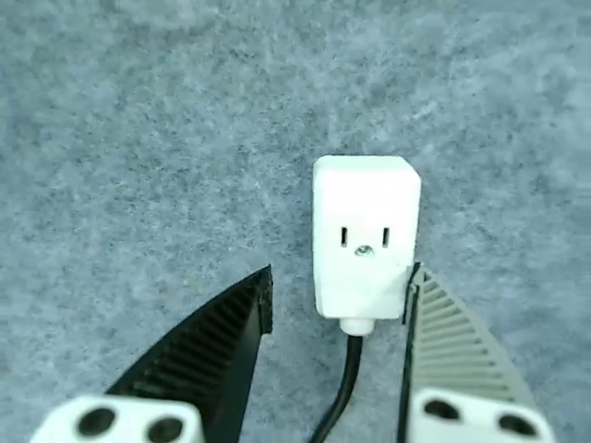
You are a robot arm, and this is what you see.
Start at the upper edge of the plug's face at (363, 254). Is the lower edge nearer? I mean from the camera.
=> no
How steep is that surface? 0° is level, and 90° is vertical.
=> 5 degrees
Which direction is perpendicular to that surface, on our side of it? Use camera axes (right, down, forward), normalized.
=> (-0.05, 0.44, -0.90)
